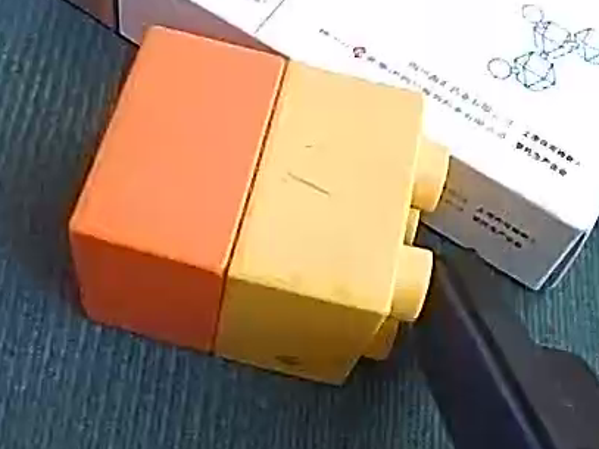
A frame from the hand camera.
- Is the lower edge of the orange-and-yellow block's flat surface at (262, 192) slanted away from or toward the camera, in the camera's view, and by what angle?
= 25 deg toward the camera.
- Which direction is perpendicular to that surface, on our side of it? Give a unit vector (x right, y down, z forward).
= x=0.13, y=-0.39, z=-0.91
